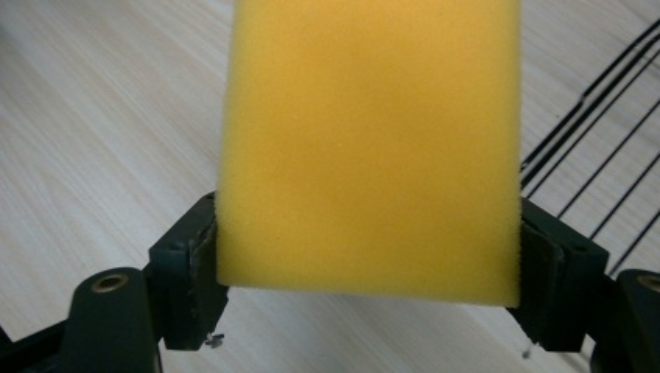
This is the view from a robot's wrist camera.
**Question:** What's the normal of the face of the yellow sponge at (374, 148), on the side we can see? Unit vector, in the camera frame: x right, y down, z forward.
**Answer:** (-0.03, 0.00, -1.00)

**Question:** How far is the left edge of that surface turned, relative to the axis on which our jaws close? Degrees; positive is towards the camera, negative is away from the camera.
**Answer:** -2

